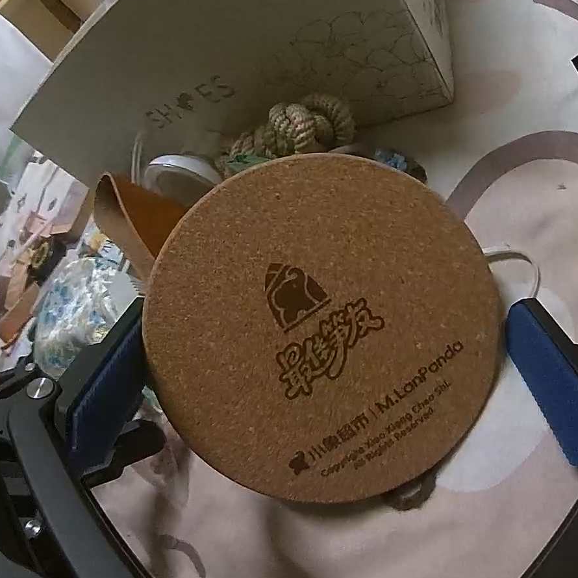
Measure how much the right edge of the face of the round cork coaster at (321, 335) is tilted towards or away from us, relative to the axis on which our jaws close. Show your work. Normal (right, down, forward): (0.02, -0.01, -1.00)
Line between the fingertips: (0.99, 0.02, -0.12)
Result: Away from us by 8°
